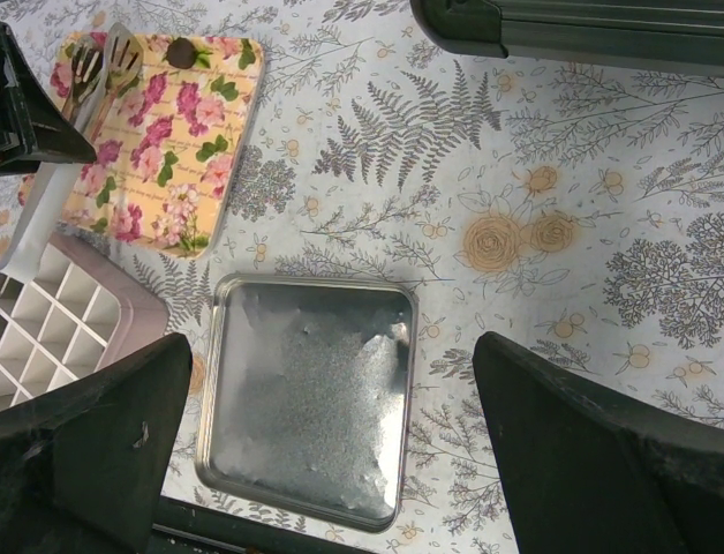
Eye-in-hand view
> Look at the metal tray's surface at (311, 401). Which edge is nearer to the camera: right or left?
right
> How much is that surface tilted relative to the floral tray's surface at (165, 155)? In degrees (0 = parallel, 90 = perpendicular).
1 degree
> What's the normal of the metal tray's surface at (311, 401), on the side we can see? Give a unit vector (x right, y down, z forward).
(-0.37, -0.13, -0.92)
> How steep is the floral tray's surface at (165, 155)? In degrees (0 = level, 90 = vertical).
0 degrees
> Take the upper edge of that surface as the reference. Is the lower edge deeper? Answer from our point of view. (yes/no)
no
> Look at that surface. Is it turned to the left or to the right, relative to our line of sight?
left
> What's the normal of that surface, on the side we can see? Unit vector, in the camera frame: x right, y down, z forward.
(-0.36, -0.12, -0.92)
